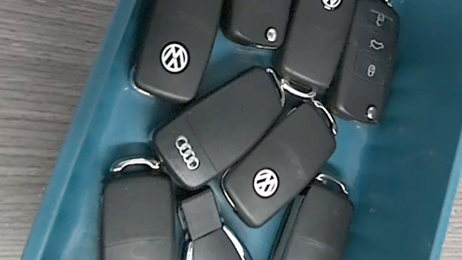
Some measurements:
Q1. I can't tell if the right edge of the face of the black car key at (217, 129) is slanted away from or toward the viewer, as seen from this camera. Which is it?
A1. away

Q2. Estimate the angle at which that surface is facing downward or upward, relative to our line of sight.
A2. up by 2 deg

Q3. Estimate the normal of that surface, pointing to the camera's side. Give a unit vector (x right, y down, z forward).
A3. (0.36, -0.03, -0.93)

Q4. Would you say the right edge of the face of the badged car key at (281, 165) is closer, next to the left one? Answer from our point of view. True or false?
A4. false

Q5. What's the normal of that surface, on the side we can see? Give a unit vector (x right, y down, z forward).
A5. (0.39, 0.04, -0.92)

